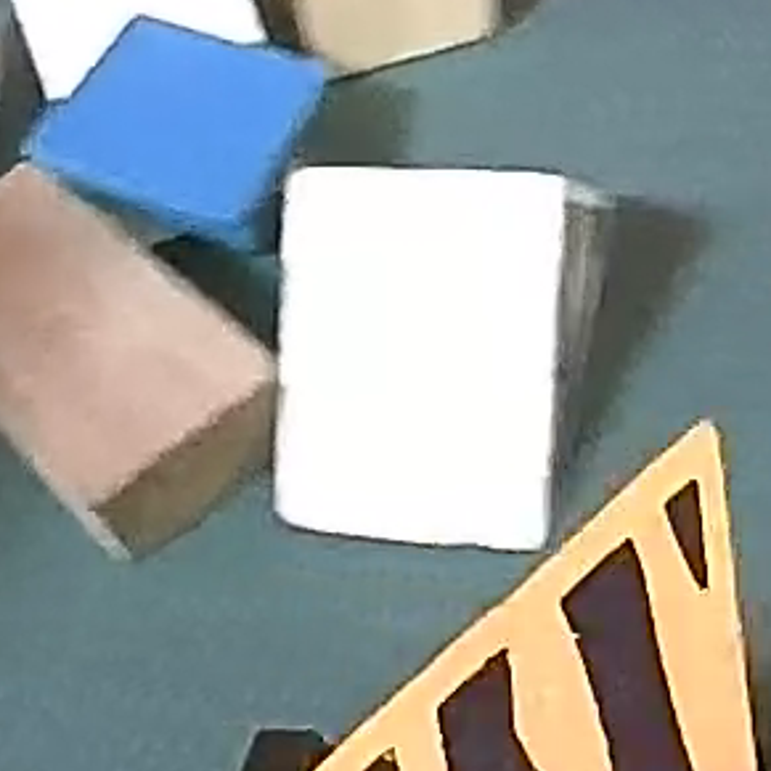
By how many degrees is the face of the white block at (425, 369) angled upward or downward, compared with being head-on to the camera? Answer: up by 3 degrees
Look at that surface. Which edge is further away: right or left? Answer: left
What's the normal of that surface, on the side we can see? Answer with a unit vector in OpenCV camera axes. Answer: x=-0.24, y=-0.04, z=-0.97
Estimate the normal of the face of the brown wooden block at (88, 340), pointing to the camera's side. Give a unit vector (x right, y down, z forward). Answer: x=-0.22, y=-0.60, z=-0.77
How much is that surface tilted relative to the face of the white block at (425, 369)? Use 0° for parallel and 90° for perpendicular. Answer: 35 degrees
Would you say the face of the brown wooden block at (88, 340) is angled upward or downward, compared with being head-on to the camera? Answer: up
